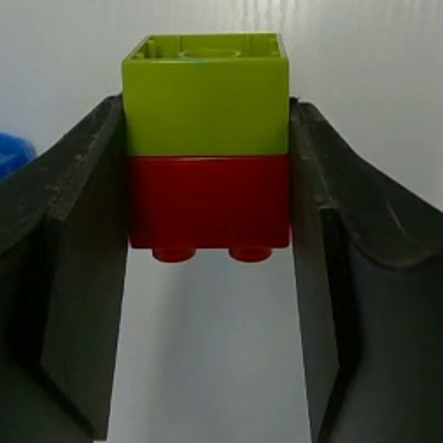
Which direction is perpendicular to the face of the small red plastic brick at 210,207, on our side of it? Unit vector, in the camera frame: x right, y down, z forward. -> x=-0.02, y=0.45, z=-0.89
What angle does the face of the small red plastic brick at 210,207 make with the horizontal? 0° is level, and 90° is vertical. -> 13°.
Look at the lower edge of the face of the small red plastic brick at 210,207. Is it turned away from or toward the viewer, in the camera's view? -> Away.
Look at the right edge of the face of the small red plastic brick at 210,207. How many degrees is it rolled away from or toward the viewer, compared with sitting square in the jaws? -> 0°.
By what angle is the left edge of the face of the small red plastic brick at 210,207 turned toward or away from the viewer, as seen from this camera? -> 2° away.
